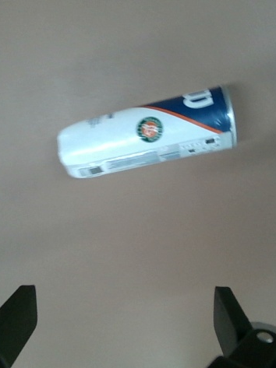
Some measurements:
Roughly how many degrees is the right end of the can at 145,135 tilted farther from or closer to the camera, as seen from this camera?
closer by 10°
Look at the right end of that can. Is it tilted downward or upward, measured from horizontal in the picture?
up
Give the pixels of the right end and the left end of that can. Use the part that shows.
233,115 and 58,156
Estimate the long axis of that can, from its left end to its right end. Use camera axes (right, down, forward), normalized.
(0.96, -0.20, -0.21)
